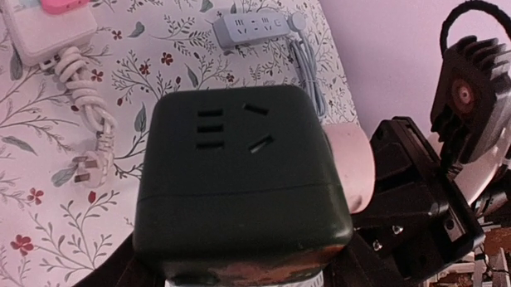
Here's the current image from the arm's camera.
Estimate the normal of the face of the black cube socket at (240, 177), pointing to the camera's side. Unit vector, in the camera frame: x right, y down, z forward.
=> x=0.02, y=-0.59, z=-0.80
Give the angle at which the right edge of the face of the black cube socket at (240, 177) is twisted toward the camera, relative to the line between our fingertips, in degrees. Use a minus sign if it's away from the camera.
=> 1
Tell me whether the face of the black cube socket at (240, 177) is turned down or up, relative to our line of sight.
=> up
